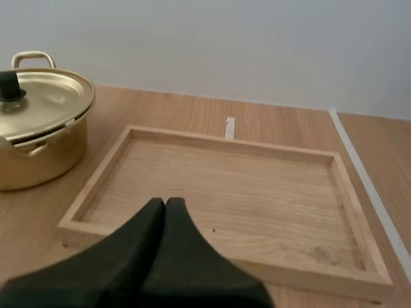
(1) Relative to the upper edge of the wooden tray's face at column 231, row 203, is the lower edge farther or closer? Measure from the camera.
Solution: Closer.
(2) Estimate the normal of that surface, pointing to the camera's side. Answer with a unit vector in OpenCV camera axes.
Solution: [0.06, -0.78, -0.62]
